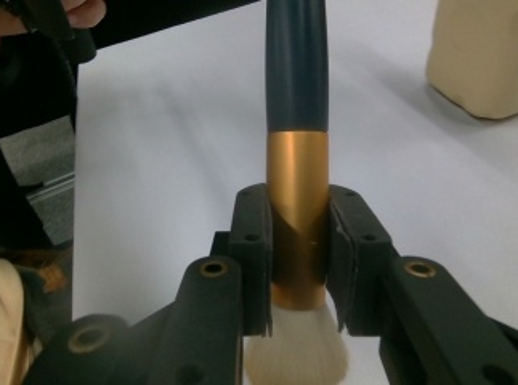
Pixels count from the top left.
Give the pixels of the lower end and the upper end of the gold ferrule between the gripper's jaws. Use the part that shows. (302, 308) and (295, 131)
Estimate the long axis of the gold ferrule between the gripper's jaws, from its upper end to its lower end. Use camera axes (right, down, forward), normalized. x=0.07, y=0.95, z=0.30
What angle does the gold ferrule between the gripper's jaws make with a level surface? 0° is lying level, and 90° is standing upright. 58°
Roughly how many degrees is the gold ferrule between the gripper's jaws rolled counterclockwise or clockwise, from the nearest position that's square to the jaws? counterclockwise by 4°
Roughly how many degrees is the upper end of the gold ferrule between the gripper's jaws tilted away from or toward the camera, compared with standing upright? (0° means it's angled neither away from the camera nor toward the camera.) away by 32°
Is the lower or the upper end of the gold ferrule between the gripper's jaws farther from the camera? lower
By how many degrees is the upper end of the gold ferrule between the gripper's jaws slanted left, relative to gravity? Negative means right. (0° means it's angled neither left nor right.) -8
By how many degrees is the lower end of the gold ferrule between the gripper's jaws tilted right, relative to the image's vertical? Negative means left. 2
